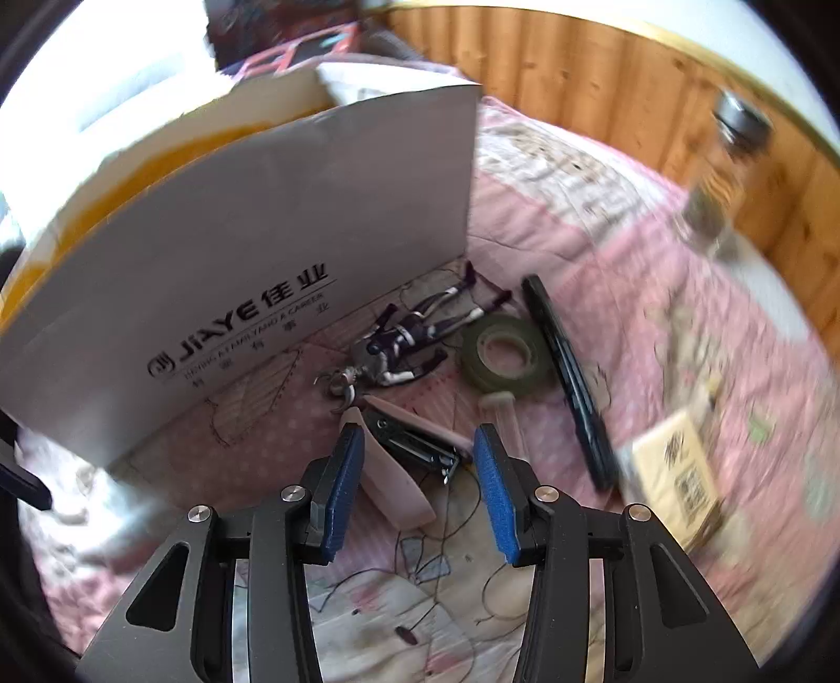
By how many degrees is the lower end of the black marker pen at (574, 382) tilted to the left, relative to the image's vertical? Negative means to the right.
-21
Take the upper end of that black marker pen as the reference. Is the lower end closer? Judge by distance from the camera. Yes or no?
Yes
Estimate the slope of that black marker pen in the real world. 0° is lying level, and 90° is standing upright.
2 deg
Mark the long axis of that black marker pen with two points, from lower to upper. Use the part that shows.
(610, 492) and (526, 277)
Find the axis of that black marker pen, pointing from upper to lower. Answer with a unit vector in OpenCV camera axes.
x=0.13, y=0.79, z=-0.60
